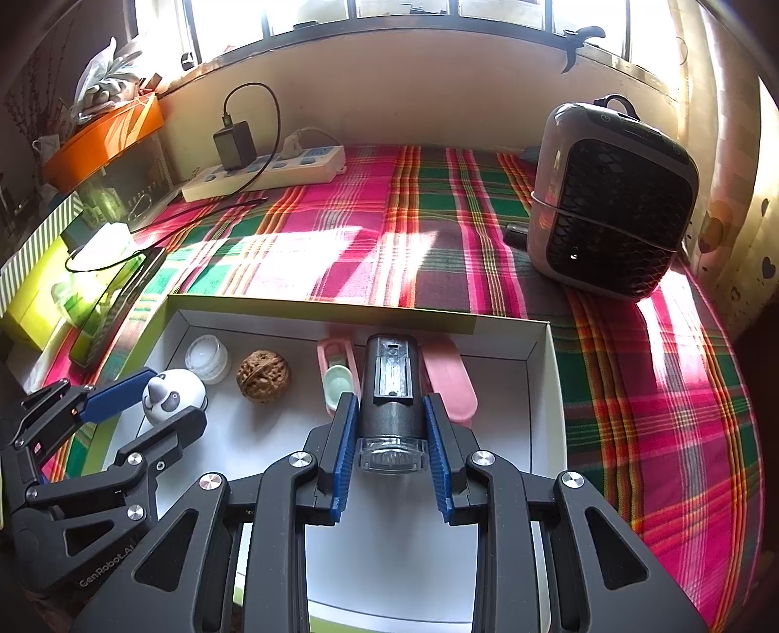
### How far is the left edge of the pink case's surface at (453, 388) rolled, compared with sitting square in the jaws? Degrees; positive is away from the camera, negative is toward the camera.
4

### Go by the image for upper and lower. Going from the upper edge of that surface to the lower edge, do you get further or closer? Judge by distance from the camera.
Closer

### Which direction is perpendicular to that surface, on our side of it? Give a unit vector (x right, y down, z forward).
(-0.07, -0.67, -0.74)

